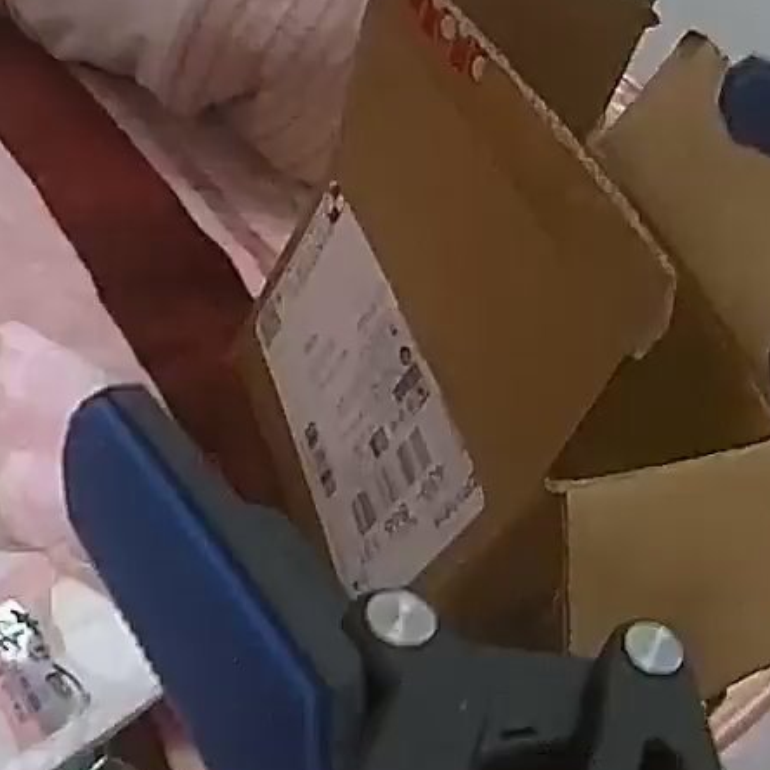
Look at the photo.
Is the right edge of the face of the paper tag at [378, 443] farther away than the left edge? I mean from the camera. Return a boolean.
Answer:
False
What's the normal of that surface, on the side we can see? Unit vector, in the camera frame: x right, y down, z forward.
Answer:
(-0.64, 0.23, -0.73)
